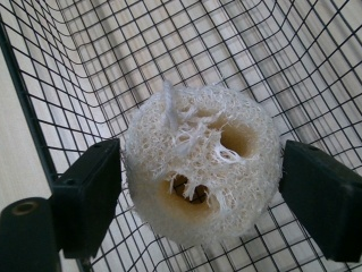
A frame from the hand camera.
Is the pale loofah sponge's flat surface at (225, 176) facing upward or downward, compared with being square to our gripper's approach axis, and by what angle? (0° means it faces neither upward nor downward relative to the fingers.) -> up by 16°
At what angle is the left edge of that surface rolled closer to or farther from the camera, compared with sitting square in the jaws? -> farther by 1°
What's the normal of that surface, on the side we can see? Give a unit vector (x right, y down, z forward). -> (0.00, 0.04, -1.00)
